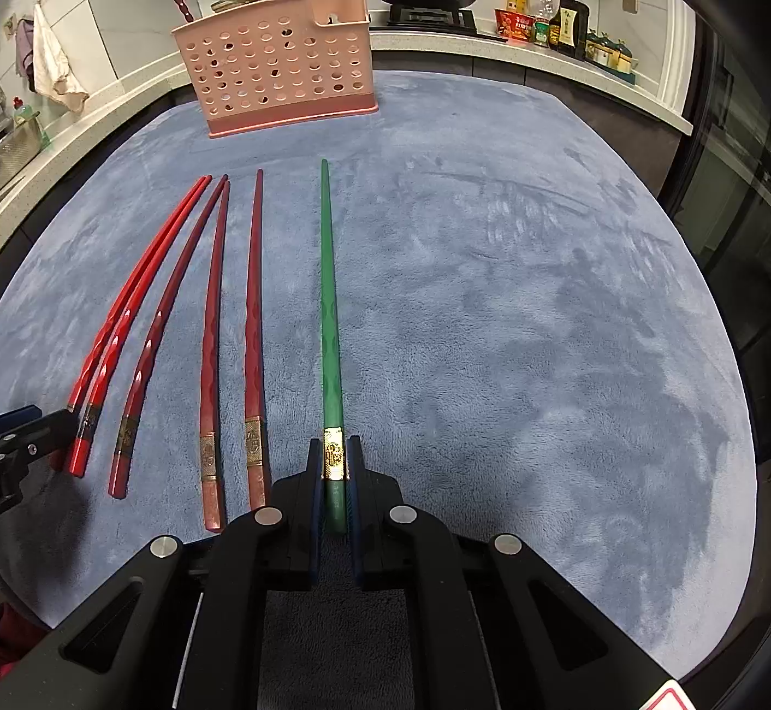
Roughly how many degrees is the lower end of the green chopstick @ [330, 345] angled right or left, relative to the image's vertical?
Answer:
2 degrees right
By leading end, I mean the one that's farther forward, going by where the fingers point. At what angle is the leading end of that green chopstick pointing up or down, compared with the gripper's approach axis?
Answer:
46 degrees up
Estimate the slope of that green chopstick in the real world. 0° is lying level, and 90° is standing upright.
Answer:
1 degree
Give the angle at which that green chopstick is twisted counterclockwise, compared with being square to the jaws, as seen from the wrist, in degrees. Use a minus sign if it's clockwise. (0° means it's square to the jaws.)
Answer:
3
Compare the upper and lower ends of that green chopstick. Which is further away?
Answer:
upper
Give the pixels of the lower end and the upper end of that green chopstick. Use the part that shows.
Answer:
[337, 533] and [324, 159]
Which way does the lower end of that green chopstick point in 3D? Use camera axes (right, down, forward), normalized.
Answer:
x=0.11, y=0.86, z=-0.50
